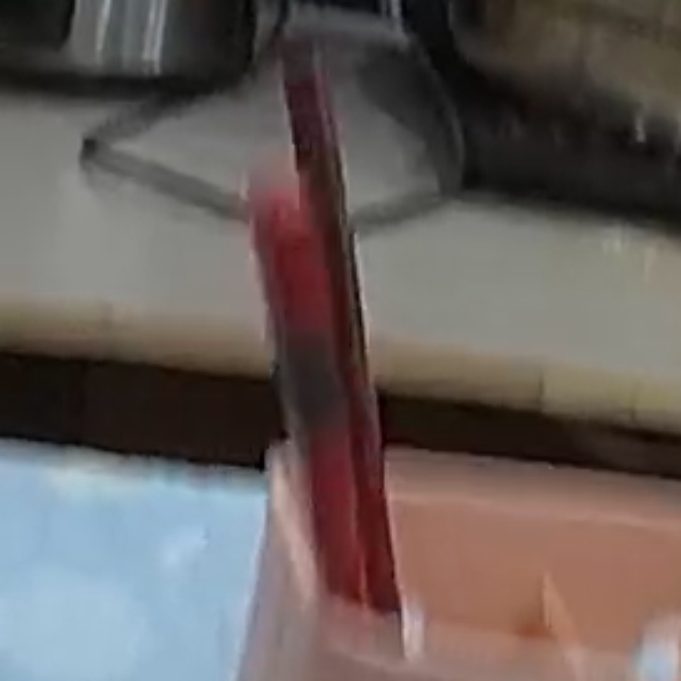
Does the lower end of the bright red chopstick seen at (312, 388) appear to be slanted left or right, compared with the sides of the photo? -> right
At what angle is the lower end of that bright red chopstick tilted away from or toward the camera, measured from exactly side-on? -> 41 degrees away
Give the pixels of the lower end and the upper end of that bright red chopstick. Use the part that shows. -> (347, 607) and (275, 171)
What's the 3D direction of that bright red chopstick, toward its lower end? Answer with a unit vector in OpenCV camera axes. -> [0.11, 0.78, 0.62]
